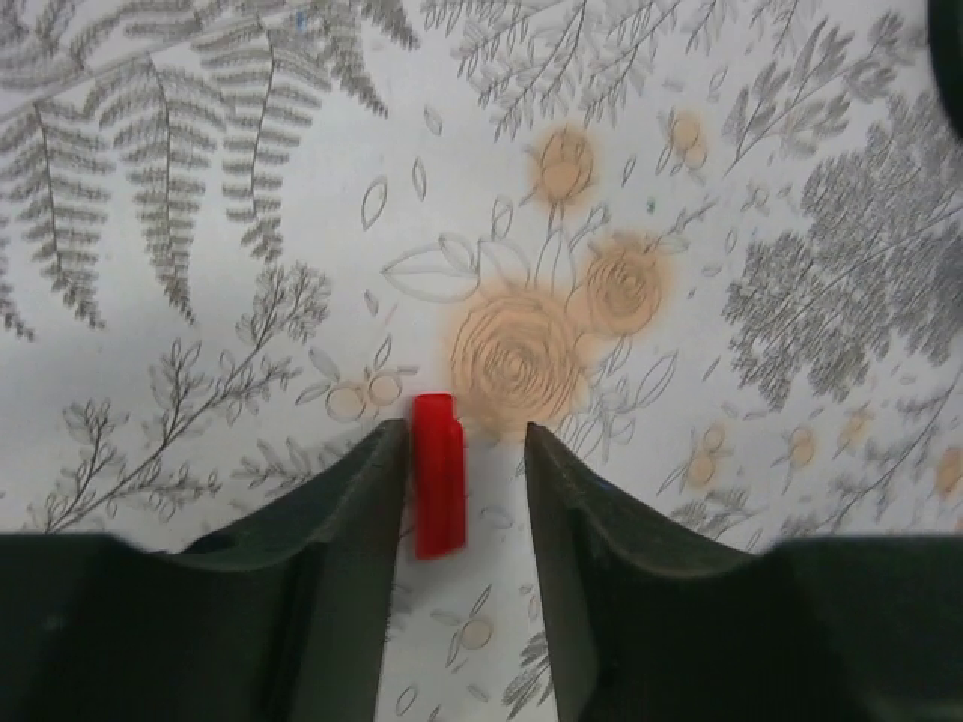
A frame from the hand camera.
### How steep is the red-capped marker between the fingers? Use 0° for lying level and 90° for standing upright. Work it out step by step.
Ends: upper (435, 394); lower (444, 557)
Axis, lower to upper (right, down, forward): [-0.04, -1.00, -0.05]
Up: [0.40, 0.09, -0.91]
Result: 3°

